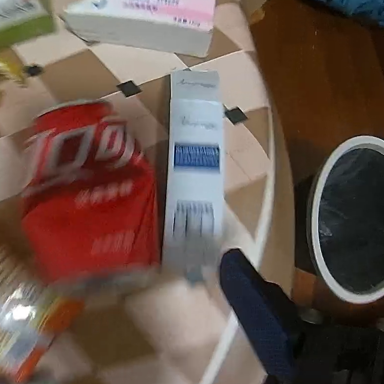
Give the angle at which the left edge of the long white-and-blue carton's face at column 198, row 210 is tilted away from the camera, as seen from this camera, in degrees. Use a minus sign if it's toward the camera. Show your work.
Normal (right, down, forward): (0.18, -0.08, -0.98)
Result: -11

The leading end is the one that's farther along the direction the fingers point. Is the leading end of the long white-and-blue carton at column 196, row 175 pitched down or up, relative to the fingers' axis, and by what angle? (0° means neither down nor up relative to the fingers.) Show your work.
Ends: upper column 196, row 69; lower column 188, row 280
Axis, lower to upper (right, down, forward): (0.05, -0.99, 0.12)
Fingers: (-0.29, -0.34, 0.89)
Result: up by 64°

